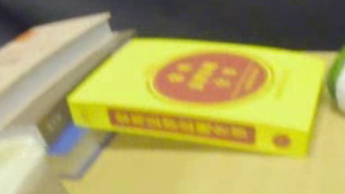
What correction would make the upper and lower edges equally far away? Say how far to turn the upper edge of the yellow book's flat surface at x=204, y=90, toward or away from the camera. Turn it 58 degrees toward the camera.
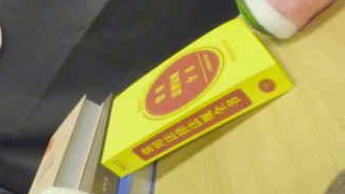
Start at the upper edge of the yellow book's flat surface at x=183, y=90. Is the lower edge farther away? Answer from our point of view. No.
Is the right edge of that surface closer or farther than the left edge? Closer.
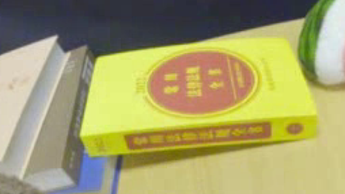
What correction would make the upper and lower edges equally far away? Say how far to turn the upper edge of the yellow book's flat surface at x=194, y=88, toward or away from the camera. Turn it 51 degrees toward the camera.
